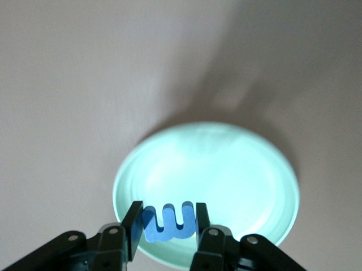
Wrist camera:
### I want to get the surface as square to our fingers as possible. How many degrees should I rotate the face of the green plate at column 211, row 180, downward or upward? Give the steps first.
Normal (right, down, forward): x=-0.09, y=0.41, z=-0.91
Fingers: x=0.01, y=-0.08, z=1.00
Result: turn it up by 20 degrees

